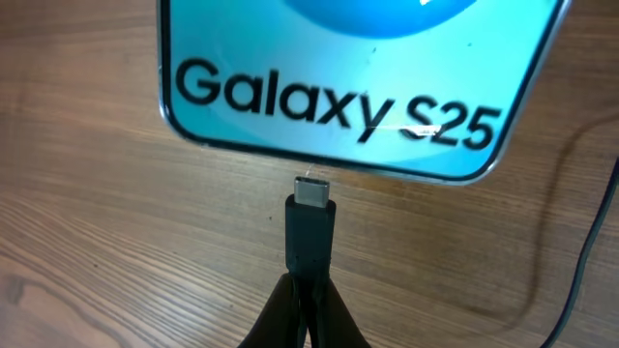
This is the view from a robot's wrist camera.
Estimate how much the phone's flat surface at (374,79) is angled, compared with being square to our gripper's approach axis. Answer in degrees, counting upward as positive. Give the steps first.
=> Normal (right, down, forward): (-0.01, 0.33, -0.94)
Fingers: (0.00, -0.42, 0.91)
Result: 5
